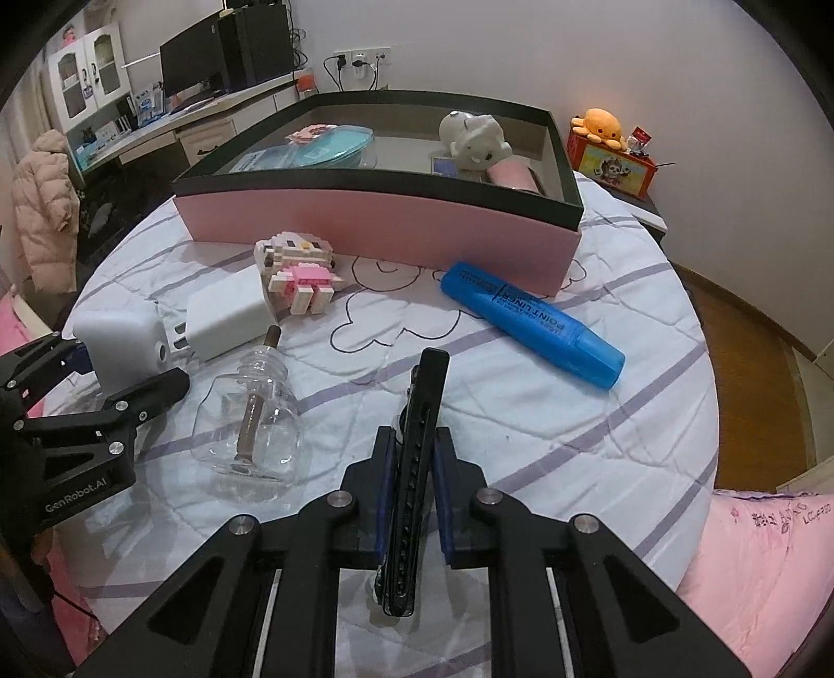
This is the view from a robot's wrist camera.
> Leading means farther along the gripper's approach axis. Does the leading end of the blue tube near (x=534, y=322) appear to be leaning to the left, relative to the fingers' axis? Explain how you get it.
Ends: left (x=445, y=273); right (x=618, y=377)
Axis, right to left (right, down, forward): [-0.76, -0.50, 0.42]
Fingers: [-0.02, -0.20, 0.98]
Result: yes
